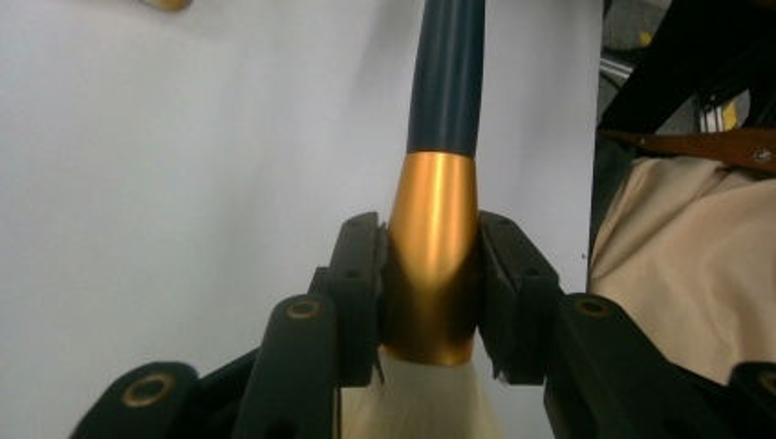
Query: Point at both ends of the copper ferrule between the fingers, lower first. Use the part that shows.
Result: column 426, row 363 and column 440, row 152
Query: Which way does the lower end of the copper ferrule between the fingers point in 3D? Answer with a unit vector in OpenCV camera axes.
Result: x=-0.06, y=0.99, z=0.09
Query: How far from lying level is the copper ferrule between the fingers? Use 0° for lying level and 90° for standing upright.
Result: 26 degrees
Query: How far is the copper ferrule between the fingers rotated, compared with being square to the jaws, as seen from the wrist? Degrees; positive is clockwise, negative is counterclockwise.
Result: 3
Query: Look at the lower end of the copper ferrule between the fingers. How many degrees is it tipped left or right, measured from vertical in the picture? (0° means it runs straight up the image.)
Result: 4 degrees left
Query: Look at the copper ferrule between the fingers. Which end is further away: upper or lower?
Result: Lower
